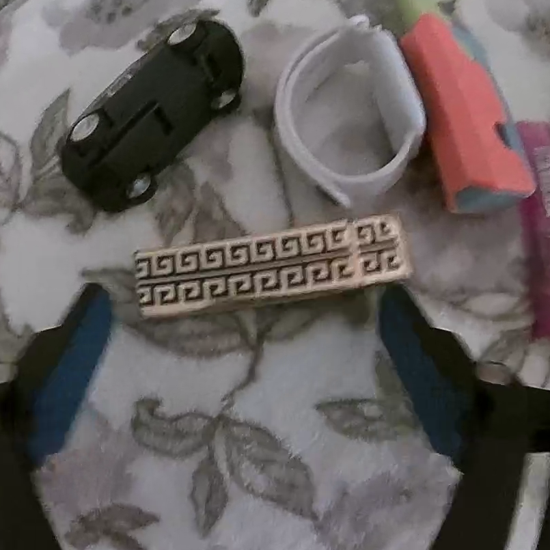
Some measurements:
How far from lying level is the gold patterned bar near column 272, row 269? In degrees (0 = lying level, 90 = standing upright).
3°

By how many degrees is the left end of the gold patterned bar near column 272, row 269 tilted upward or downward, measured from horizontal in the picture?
10° down

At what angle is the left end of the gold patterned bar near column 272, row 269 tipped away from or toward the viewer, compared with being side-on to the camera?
2° away

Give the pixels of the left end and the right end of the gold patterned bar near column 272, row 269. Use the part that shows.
column 136, row 290 and column 406, row 241

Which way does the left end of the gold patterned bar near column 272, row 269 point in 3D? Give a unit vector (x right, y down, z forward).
[-0.98, 0.18, 0.03]

